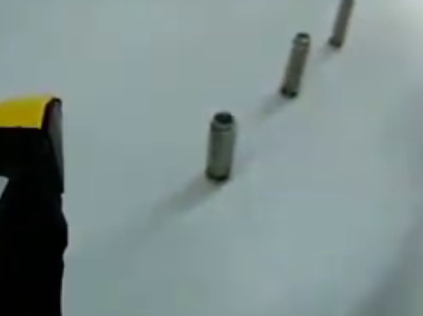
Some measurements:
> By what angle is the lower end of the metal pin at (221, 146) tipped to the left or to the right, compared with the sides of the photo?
Left by 7 deg
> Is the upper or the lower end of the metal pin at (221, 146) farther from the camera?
Lower
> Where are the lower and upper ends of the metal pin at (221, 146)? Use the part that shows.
(217, 181) and (225, 112)
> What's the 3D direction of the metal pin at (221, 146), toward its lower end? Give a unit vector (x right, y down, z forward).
x=-0.06, y=0.60, z=0.80
